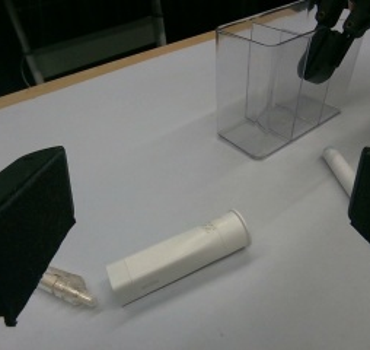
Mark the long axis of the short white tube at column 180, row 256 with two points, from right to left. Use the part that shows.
column 245, row 224 and column 113, row 290
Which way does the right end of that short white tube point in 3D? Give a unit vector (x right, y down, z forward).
x=0.89, y=-0.40, z=0.20
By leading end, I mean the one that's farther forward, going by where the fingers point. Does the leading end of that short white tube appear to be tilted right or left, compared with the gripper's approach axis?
right
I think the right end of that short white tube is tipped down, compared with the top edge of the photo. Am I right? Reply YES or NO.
NO
